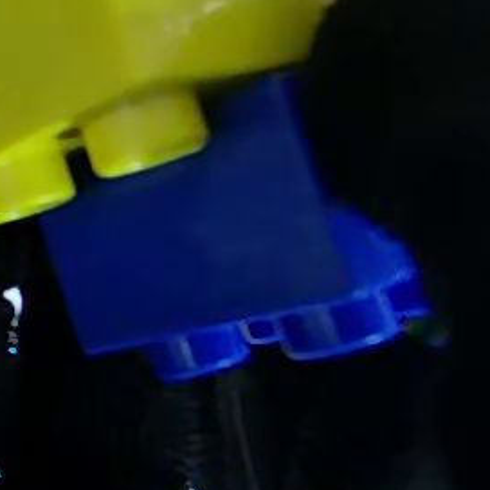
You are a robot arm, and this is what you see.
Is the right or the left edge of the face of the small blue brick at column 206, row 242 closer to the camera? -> Right
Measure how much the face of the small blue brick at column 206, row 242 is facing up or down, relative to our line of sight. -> 18° down
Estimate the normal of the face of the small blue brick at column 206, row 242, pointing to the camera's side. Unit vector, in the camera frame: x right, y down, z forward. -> (-0.40, 0.28, -0.87)
